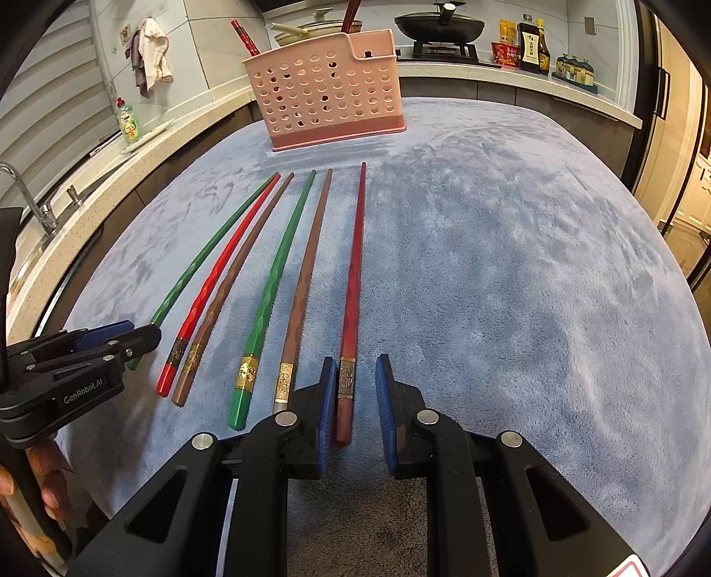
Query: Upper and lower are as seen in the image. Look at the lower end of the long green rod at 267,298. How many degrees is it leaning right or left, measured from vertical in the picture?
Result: 17° left
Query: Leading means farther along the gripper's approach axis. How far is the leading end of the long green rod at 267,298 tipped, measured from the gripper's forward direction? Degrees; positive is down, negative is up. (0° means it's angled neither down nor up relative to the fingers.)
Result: -38
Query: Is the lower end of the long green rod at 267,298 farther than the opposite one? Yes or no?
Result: no
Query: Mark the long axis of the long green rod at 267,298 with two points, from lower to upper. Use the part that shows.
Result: 235,429 and 314,170
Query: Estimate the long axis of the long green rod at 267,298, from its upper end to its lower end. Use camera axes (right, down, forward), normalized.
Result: x=-0.06, y=0.77, z=-0.64
